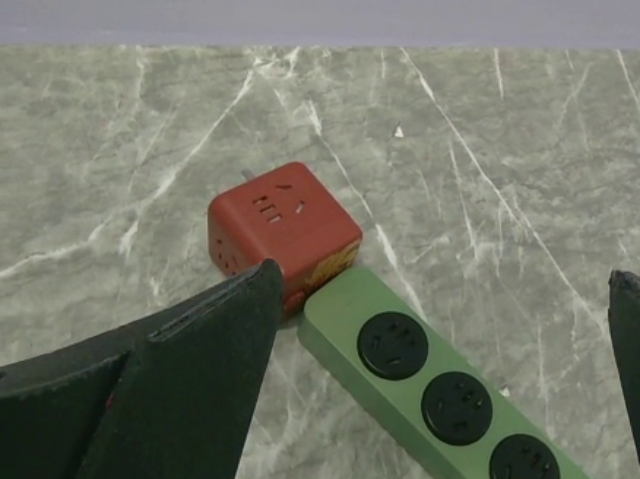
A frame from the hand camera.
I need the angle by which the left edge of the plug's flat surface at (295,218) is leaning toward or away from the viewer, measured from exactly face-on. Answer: toward by 8°
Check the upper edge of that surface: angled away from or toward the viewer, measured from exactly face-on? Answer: away
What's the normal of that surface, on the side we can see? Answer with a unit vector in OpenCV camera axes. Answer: x=0.14, y=-0.52, z=-0.84
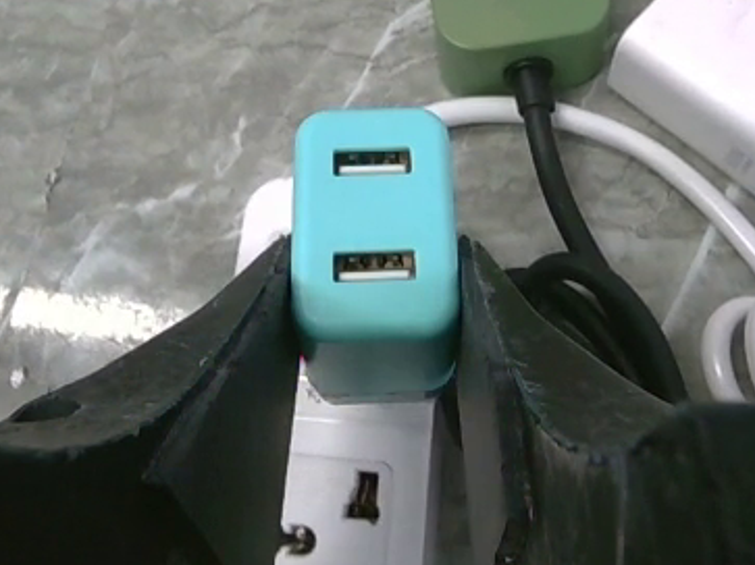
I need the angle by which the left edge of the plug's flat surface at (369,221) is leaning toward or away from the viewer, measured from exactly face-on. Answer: away by 3°
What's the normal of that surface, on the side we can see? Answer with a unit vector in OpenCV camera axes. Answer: x=-0.04, y=-0.20, z=-0.98
